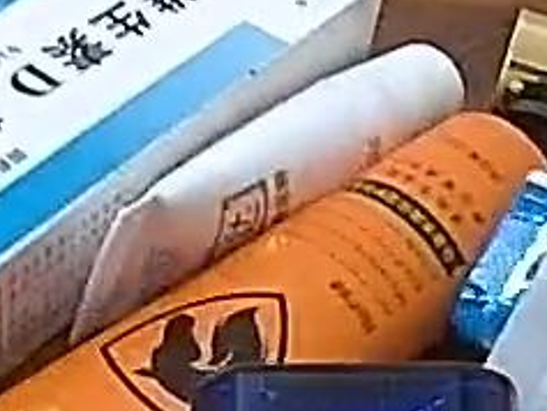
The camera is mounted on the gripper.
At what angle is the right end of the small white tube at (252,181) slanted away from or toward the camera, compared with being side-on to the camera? 34° away
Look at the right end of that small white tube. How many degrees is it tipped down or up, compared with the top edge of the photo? 33° up
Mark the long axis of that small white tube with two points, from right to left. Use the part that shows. (451,57) and (56,309)
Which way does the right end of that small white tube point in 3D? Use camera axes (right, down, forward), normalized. x=0.70, y=-0.46, z=0.55
